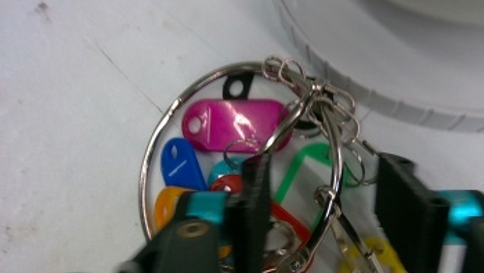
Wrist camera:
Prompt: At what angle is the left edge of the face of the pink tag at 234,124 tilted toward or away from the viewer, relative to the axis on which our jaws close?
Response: 13 degrees away from the viewer

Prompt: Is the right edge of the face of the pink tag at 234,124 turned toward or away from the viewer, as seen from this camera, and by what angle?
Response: 24 degrees toward the viewer

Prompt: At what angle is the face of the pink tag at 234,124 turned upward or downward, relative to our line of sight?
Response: 14 degrees upward

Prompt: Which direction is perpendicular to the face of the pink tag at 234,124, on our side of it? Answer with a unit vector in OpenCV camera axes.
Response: (-0.38, -0.18, -0.91)

